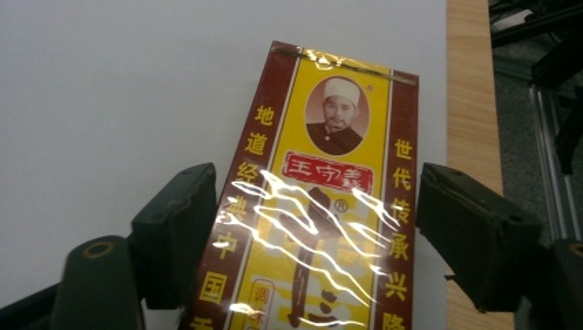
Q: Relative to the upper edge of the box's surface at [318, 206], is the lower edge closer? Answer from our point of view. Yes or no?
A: yes
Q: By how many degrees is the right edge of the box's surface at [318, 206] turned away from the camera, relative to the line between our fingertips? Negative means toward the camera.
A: 6
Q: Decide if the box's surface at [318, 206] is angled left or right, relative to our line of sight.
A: right
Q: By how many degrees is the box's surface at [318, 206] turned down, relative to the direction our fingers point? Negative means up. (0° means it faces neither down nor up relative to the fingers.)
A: -42
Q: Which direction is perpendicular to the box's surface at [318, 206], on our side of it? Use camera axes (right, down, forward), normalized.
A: [0.11, -0.40, -0.91]
